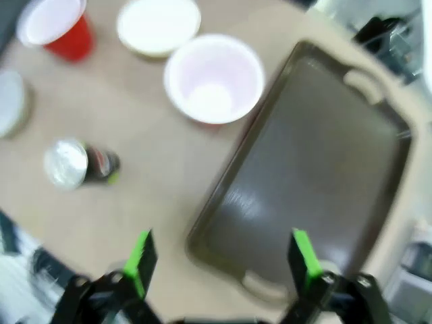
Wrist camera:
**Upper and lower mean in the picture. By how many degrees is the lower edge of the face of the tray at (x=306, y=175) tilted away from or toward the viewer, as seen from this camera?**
0 degrees.

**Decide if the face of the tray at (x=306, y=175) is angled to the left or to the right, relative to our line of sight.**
Right.

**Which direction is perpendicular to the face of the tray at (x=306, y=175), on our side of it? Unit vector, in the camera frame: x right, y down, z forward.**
x=0.09, y=-0.05, z=-0.99

